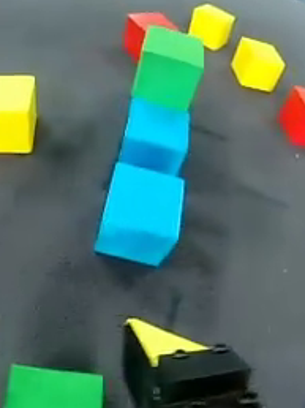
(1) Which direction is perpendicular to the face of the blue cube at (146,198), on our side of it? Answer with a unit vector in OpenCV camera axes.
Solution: [0.23, -0.52, -0.82]
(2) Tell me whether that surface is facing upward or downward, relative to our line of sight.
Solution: Upward
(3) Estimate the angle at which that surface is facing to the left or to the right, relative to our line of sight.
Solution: 15° to the right
